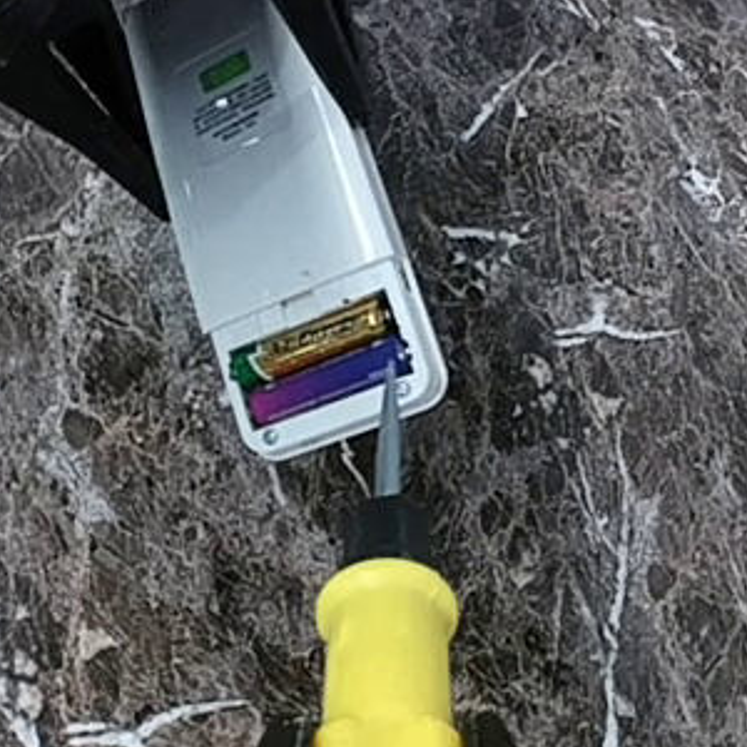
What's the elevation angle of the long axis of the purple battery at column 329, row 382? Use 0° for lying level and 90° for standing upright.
34°.

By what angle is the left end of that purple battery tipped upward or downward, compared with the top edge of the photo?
23° down.

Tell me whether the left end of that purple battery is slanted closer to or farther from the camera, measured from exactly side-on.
Farther.

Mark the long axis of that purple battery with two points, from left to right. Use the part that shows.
column 250, row 415 and column 407, row 349

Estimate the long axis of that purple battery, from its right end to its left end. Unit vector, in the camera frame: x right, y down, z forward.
[-0.88, 0.38, 0.28]

